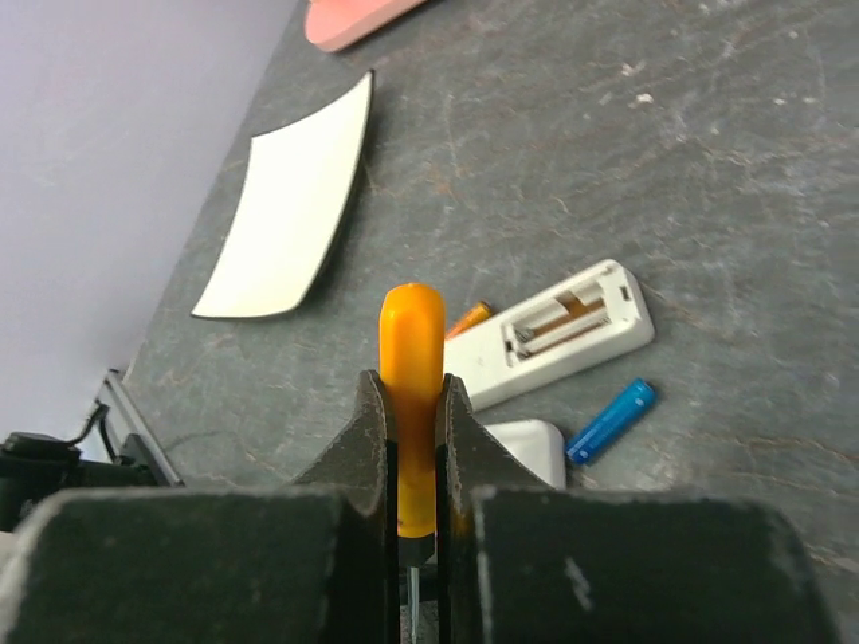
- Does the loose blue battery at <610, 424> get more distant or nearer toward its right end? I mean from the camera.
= nearer
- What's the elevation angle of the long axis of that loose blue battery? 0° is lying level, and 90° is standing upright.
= 1 deg
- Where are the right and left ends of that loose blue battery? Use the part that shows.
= <651, 385> and <570, 461>
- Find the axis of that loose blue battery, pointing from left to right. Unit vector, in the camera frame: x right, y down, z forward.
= x=0.63, y=-0.73, z=-0.26
